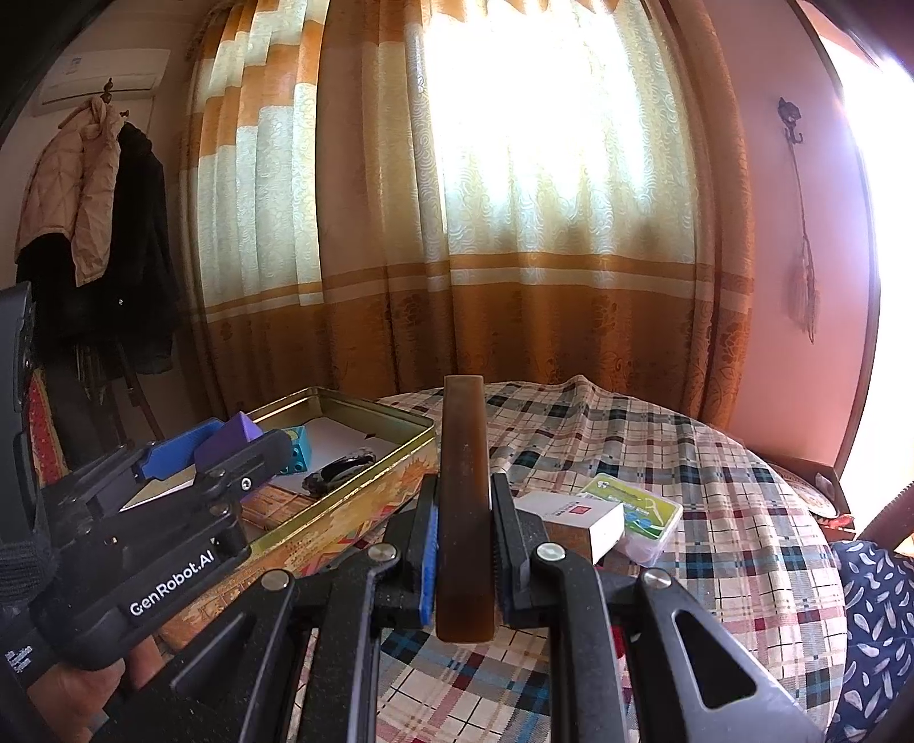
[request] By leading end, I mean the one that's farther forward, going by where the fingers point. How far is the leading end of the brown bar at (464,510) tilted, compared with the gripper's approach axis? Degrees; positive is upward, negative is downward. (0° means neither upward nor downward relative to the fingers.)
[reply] 34
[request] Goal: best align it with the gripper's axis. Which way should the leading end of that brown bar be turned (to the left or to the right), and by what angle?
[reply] 0°
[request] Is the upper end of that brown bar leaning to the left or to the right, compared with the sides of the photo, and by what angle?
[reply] 0°
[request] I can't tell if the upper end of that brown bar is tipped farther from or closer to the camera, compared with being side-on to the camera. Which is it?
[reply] farther from the camera
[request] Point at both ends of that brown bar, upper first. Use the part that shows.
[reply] (464,375) and (463,642)
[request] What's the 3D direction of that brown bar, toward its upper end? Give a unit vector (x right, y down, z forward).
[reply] [0.01, -0.71, 0.70]
